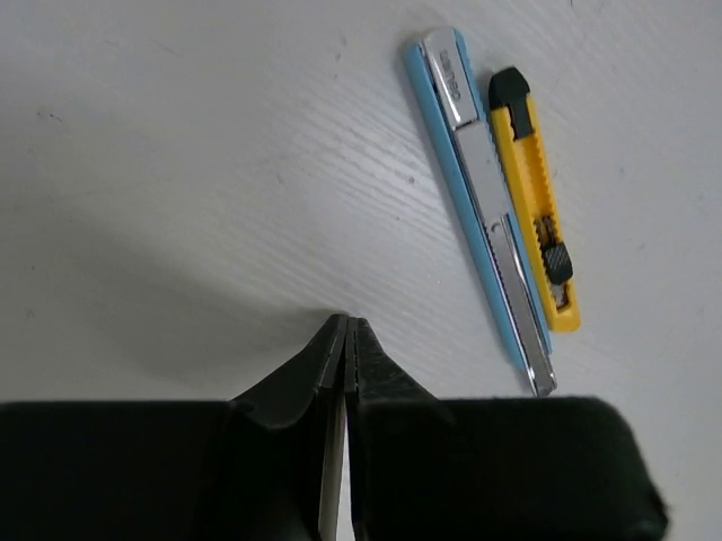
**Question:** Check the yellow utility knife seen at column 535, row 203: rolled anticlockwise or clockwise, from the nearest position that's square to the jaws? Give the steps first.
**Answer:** Ends: upper column 501, row 70; lower column 567, row 331
Axis, lower to upper (right, down, forward): x=-0.37, y=-0.87, z=-0.33
Fingers: x=0.00, y=-0.77, z=0.64
Result: Anticlockwise.

